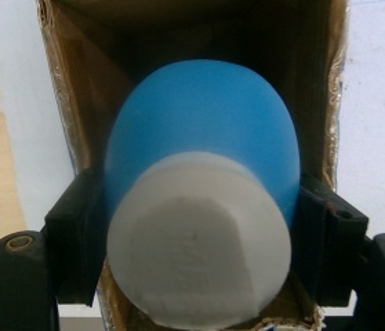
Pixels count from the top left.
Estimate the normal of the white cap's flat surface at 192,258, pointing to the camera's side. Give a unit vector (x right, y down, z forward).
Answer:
(-0.01, 0.21, -0.98)
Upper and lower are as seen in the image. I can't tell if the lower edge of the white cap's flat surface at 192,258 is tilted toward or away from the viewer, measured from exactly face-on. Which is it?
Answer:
away from the viewer
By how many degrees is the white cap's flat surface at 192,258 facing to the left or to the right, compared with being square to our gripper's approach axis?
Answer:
to the left by 6 degrees
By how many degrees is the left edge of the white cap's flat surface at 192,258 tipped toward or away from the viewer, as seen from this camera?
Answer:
away from the viewer by 1 degree
